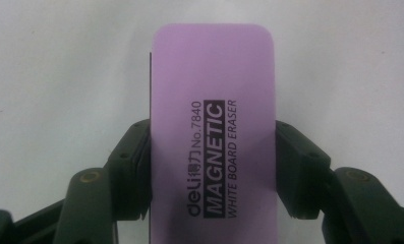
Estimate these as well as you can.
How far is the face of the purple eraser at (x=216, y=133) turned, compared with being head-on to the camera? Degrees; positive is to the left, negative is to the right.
-9
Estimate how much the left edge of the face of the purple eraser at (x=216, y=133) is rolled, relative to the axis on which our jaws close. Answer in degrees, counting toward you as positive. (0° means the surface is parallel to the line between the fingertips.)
2
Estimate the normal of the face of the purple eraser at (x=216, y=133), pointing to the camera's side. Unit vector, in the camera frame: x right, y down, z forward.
(0.10, -0.01, -1.00)
